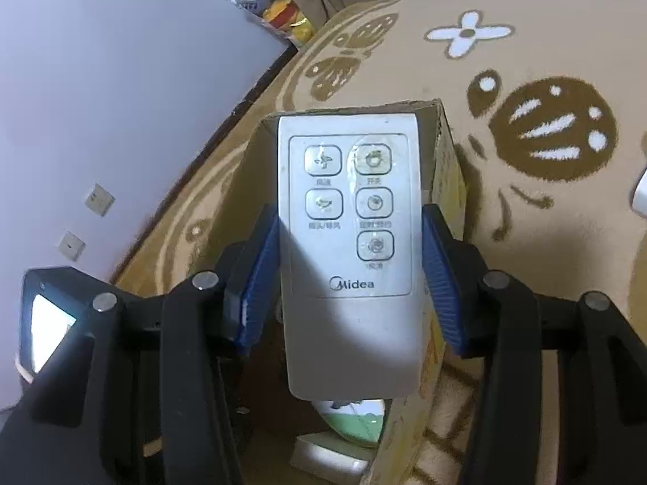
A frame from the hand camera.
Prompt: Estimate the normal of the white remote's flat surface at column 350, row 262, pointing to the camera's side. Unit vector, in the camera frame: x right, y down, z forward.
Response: [0.02, 0.10, -1.00]

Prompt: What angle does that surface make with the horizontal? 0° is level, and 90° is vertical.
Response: 44 degrees

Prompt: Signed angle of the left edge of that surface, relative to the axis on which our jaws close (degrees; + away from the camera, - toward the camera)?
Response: -5

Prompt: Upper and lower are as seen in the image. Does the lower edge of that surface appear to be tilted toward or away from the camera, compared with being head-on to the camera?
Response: Away

